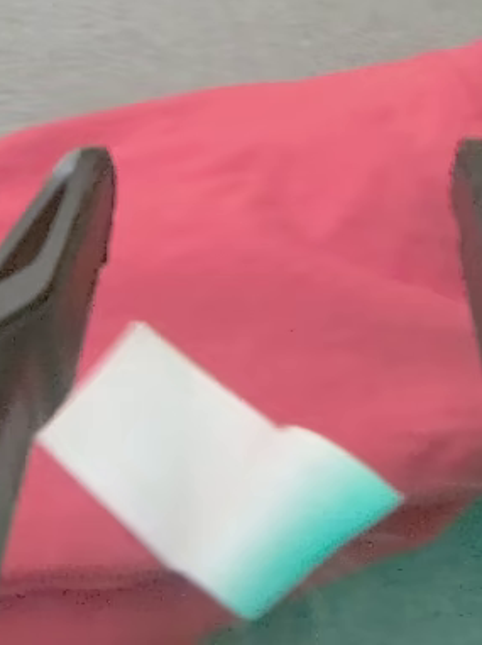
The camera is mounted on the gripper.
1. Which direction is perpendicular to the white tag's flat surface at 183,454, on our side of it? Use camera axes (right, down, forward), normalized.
[-0.19, -0.46, -0.87]
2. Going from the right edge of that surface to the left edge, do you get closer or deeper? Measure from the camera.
Deeper.
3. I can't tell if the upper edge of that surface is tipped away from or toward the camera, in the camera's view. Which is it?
Away.
